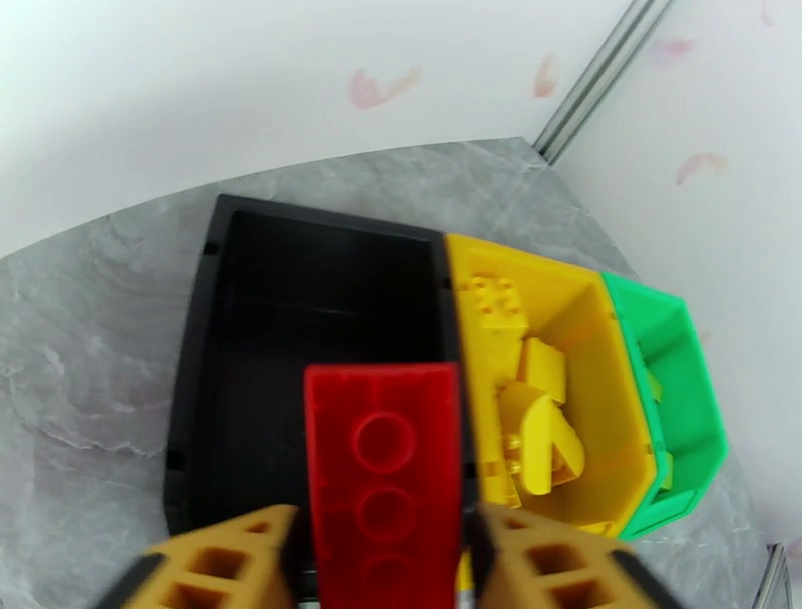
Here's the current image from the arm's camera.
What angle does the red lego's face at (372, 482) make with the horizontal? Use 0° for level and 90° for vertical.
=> 29 deg
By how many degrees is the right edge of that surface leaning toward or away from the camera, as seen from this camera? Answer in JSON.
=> {"direction": "away", "degrees": 3}
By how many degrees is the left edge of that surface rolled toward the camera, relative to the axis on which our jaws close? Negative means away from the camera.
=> 5
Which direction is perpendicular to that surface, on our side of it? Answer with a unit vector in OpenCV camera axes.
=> x=0.12, y=-0.11, z=-0.99
